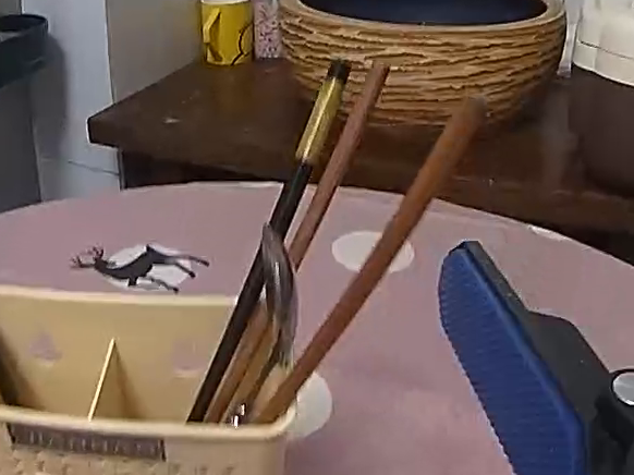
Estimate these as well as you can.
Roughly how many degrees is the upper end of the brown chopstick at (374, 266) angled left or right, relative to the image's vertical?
34° right
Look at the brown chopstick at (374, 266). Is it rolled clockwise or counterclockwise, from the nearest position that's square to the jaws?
clockwise
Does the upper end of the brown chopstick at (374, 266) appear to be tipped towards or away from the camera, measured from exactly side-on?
towards
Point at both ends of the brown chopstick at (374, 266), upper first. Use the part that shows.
(478, 97) and (259, 425)
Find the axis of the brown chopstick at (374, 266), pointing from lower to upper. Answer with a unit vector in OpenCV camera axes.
x=0.47, y=-0.78, z=-0.42
